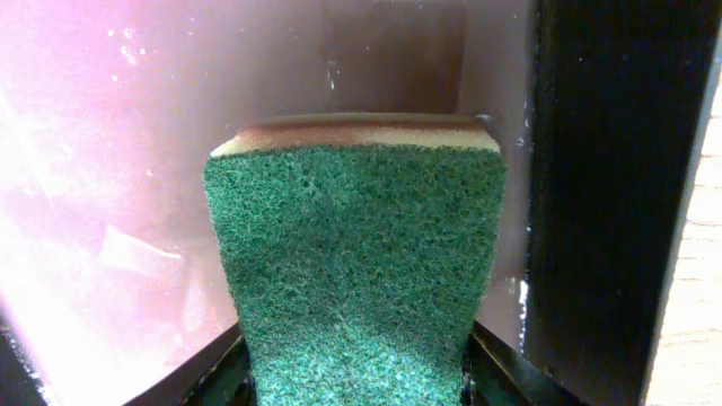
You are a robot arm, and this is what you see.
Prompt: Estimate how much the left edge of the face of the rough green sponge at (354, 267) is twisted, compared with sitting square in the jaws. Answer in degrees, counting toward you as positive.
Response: -3

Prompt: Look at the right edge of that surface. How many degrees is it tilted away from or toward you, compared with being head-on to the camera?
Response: 5° toward me.

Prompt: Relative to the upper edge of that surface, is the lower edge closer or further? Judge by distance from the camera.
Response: Further.

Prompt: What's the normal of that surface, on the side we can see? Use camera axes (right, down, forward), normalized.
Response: [-0.06, 0.38, -0.92]

